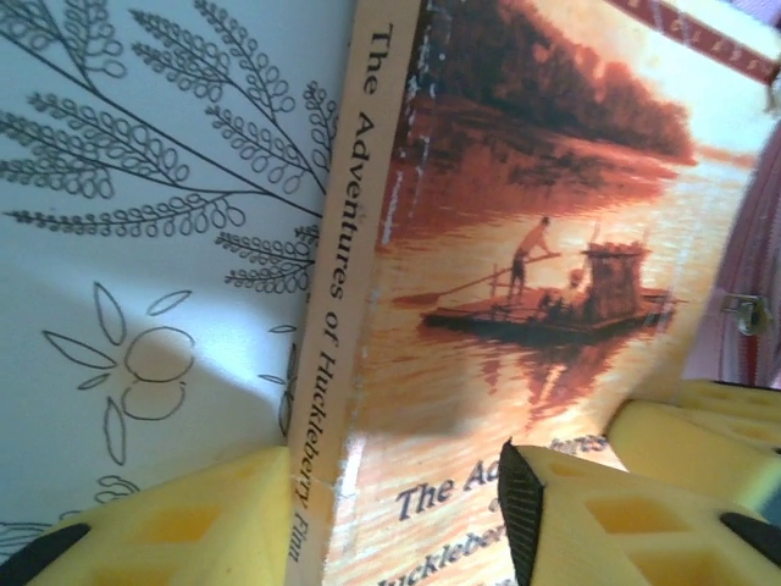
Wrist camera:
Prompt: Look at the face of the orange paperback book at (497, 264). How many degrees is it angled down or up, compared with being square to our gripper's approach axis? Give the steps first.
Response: Normal (right, down, forward): x=0.52, y=0.38, z=-0.77
Fingers: x=0.01, y=-0.43, z=0.90
Result: 1° down.

